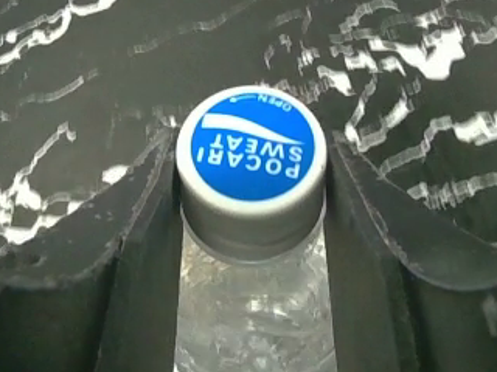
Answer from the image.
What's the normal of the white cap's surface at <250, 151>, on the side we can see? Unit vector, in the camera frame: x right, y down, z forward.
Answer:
[-0.07, -0.37, -0.93]
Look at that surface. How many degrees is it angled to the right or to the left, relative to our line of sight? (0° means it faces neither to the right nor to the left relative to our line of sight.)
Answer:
left by 4°
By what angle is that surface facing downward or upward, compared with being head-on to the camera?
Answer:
up by 25°
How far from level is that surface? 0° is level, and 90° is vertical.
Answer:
7°
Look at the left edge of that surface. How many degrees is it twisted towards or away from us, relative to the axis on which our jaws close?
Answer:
away by 2°
